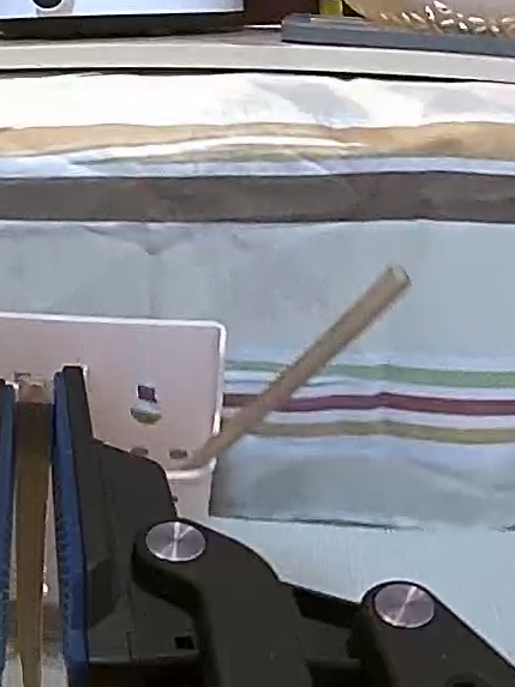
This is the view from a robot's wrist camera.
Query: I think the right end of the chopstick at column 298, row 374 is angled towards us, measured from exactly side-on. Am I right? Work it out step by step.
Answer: Ends: right column 405, row 271; left column 184, row 471
Axis, left to right (right, down, forward): (0.53, -0.53, -0.67)
Result: Yes
